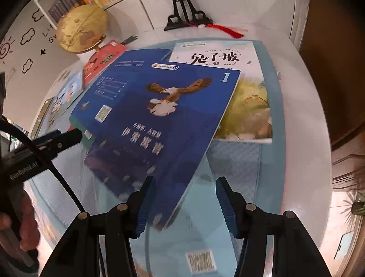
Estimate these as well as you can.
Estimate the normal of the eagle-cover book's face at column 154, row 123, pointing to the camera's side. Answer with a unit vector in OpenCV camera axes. (-0.26, -0.39, -0.88)
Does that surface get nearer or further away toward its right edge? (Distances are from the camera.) nearer
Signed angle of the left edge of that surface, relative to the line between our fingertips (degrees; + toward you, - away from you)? -15
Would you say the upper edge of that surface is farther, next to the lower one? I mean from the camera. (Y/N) Y
